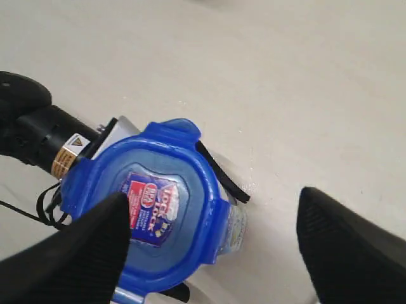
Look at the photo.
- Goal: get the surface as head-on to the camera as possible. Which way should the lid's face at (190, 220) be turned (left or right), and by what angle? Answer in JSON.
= {"turn": "right", "degrees": 19}
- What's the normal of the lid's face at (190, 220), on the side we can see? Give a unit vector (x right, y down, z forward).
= (-0.30, -0.28, -0.91)
